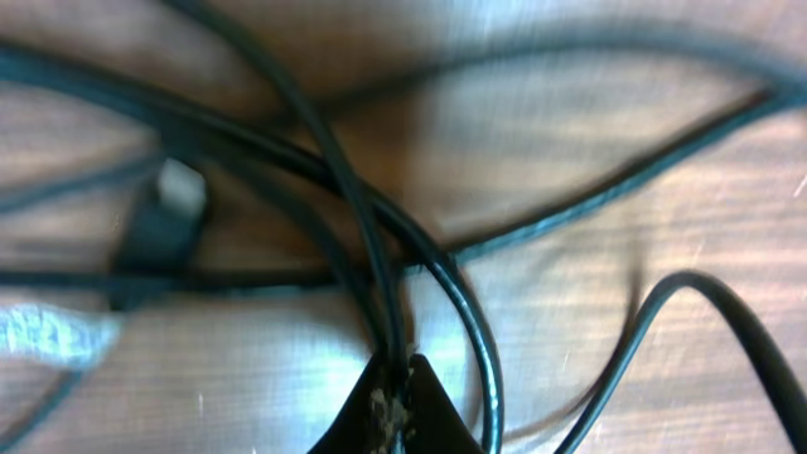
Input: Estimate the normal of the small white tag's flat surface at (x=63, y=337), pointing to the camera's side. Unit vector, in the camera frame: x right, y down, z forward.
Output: (0.10, 0.40, -0.91)
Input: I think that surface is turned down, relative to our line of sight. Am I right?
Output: Yes
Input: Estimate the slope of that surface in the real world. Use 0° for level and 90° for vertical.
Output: 2°
